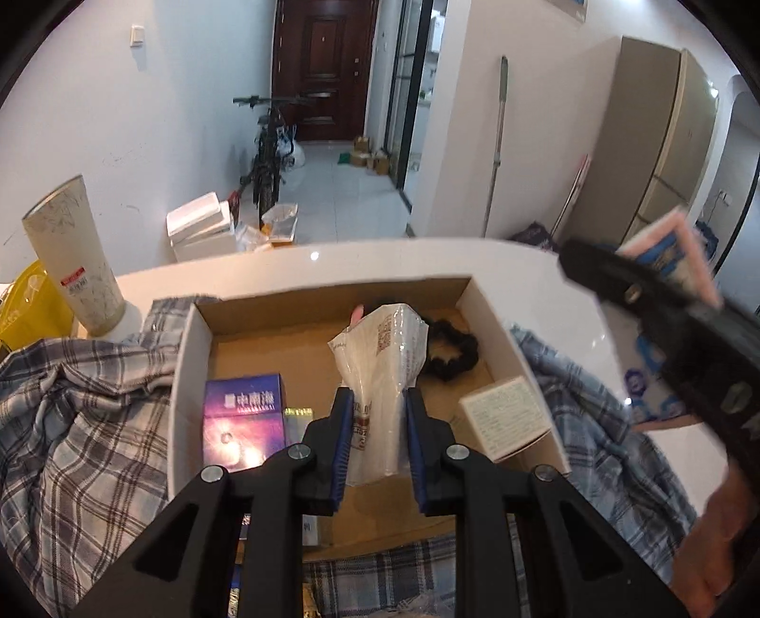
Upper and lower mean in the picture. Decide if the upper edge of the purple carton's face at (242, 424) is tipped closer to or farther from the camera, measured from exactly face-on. Farther
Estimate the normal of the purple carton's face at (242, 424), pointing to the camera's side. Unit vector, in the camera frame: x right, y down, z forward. [0.11, -0.68, -0.72]
